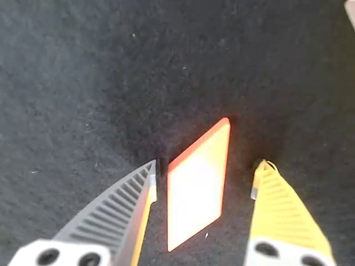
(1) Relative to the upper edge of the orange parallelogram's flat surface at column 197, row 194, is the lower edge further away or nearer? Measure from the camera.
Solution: Further away.
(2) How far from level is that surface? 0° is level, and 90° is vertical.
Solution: 4°.
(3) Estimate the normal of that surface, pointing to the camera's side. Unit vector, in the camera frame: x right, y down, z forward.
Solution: x=0.04, y=0.45, z=-0.89
